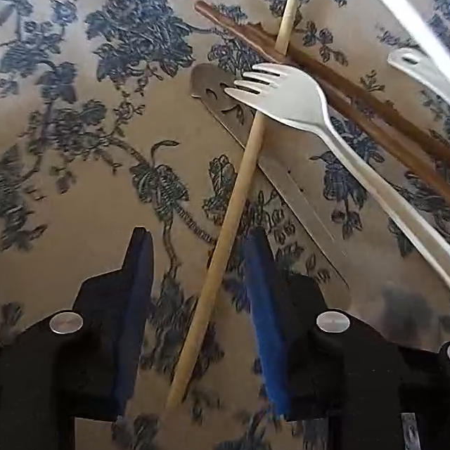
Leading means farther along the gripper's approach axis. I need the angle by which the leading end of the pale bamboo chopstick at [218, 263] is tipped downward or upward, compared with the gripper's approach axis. 47° upward
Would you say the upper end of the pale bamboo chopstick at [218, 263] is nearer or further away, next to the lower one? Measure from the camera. further away
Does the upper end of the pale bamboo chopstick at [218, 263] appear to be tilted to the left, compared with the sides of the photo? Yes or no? no
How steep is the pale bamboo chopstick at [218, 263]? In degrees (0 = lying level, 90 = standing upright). 3°
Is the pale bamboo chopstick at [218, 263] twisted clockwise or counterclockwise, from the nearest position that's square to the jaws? clockwise
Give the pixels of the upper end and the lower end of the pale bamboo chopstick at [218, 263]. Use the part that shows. [262, 114] and [170, 409]
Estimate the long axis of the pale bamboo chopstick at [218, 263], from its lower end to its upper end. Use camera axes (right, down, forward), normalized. x=0.28, y=-0.92, z=0.27
